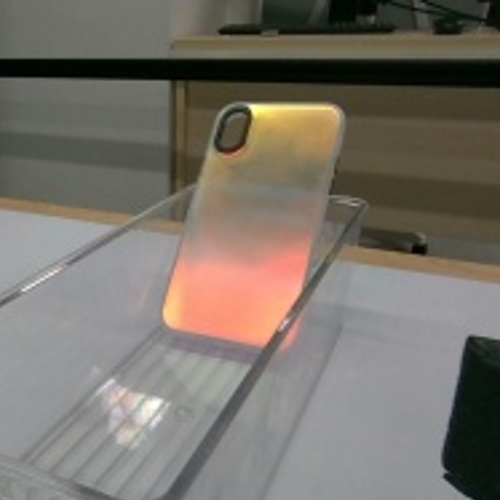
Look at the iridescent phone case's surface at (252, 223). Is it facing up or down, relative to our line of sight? up
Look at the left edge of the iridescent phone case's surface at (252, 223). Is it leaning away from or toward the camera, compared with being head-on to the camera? away
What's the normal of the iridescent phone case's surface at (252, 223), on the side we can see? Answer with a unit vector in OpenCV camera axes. [-0.15, -0.38, -0.91]
